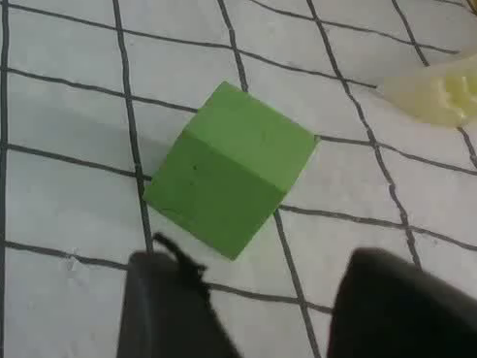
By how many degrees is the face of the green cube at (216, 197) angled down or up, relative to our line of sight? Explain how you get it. Normal (right, down, forward): x=-0.31, y=0.50, z=-0.81
Result: Down by 33 degrees
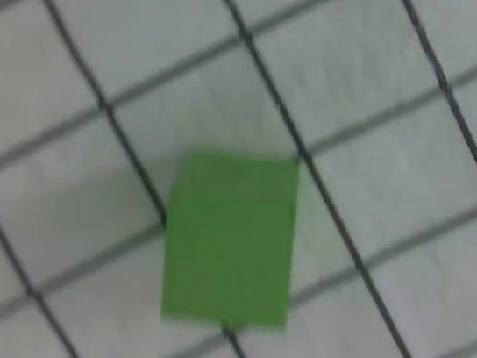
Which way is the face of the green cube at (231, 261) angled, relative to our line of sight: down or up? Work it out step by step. Normal (right, down, forward): x=-0.09, y=0.31, z=-0.95
Result: Down
